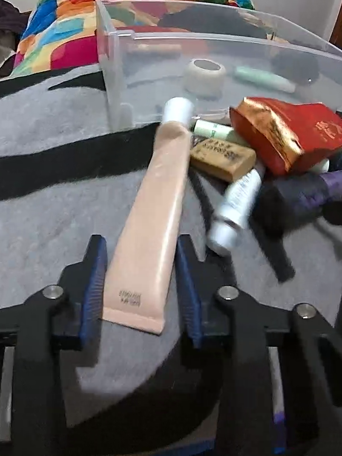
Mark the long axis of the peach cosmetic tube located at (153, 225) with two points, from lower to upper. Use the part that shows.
(127, 328) and (177, 120)

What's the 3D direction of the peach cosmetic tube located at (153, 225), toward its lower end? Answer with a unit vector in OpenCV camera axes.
(-0.16, 0.86, -0.49)

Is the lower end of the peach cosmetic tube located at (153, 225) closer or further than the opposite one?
Closer

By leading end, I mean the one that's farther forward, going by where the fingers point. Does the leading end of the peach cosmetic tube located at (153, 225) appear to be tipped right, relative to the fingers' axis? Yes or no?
Yes

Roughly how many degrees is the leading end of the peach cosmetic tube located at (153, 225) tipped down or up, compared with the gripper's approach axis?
Up by 35°

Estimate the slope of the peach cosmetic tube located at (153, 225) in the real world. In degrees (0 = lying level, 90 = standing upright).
4°

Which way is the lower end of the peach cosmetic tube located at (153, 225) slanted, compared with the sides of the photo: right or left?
Left

